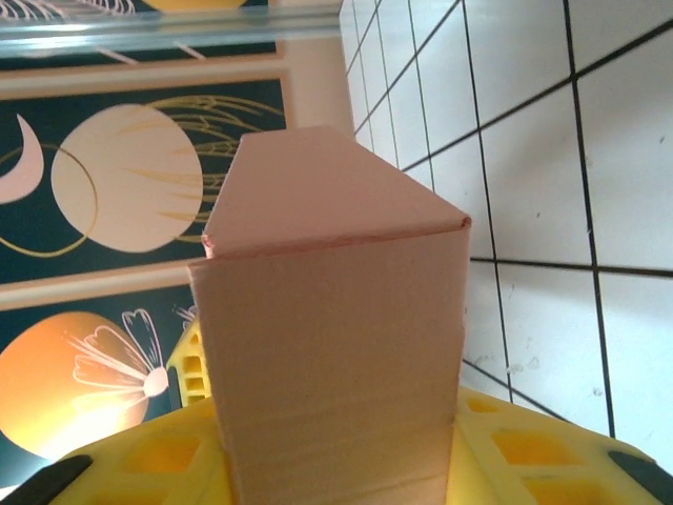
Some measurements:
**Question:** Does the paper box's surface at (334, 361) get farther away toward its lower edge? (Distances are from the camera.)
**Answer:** yes

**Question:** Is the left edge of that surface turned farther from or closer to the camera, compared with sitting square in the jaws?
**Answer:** closer

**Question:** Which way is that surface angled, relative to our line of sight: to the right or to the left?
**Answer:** right

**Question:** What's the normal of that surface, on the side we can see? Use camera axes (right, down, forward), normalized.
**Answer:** [0.17, 0.34, -0.93]

